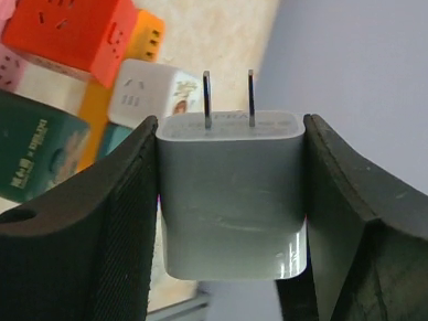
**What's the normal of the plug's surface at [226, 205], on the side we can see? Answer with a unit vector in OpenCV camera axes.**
[-0.05, 0.49, -0.87]

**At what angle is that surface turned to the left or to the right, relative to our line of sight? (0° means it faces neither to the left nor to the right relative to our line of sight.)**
2 deg left.

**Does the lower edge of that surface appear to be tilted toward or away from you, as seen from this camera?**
Away.

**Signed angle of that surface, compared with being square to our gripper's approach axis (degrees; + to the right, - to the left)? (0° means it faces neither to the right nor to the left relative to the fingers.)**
-1

